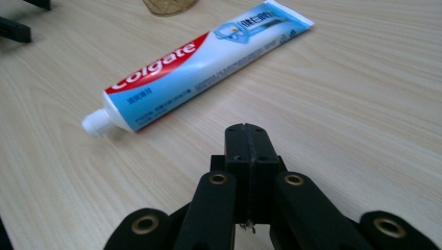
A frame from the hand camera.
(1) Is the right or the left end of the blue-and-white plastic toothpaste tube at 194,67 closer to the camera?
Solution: left
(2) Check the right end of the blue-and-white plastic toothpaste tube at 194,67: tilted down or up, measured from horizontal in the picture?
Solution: up
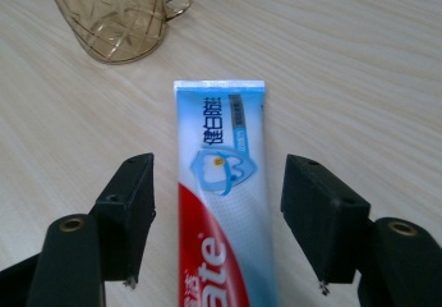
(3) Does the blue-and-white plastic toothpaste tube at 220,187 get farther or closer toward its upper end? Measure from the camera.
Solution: farther
